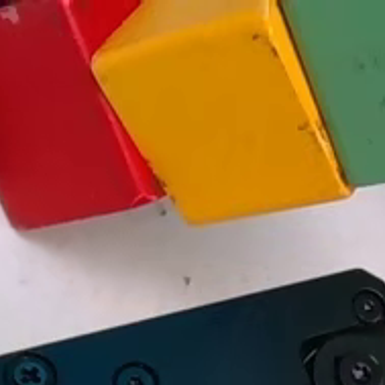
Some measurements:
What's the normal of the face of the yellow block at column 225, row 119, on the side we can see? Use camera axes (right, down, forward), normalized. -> x=-0.41, y=0.57, z=-0.71
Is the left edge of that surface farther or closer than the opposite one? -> farther
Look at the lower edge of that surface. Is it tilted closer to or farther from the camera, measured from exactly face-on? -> farther from the camera
